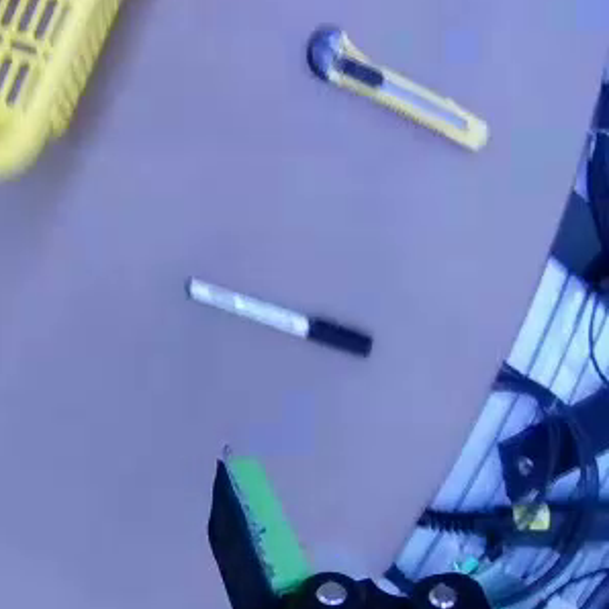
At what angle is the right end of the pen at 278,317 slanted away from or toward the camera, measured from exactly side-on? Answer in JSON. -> {"direction": "away", "degrees": 6}
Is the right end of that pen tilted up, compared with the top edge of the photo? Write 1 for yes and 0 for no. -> 0
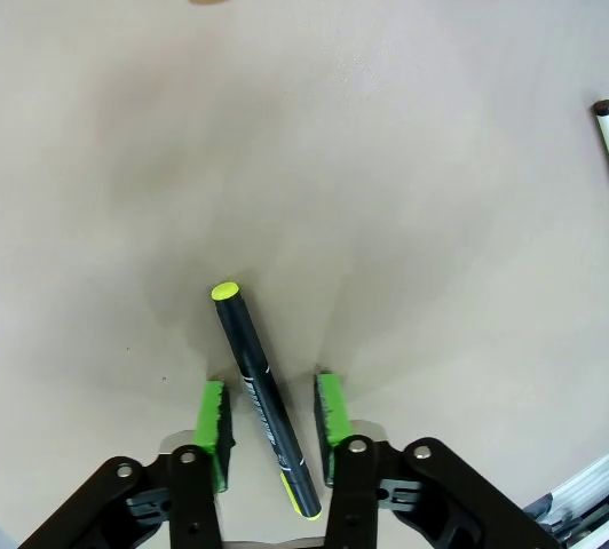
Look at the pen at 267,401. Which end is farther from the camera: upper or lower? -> Lower.
